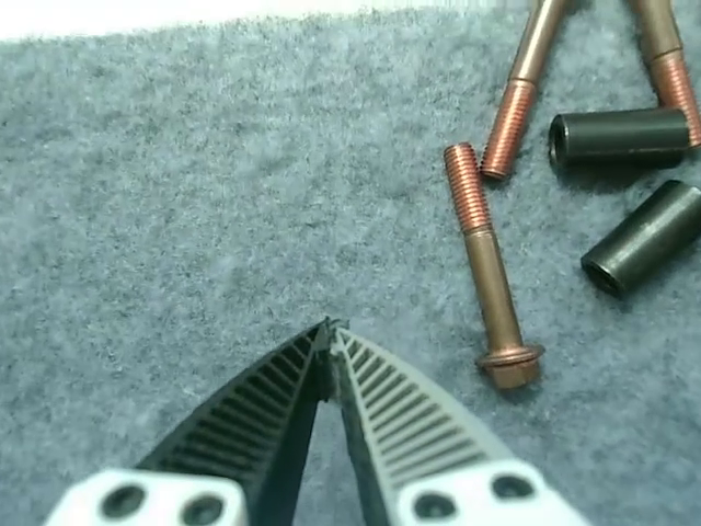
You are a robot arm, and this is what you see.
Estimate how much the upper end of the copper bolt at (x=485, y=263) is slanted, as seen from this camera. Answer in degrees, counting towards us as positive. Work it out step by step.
Ends: upper (x=457, y=144); lower (x=516, y=387)
Axis, lower to upper (right, down, forward): (-0.19, -0.97, 0.15)
Result: -5
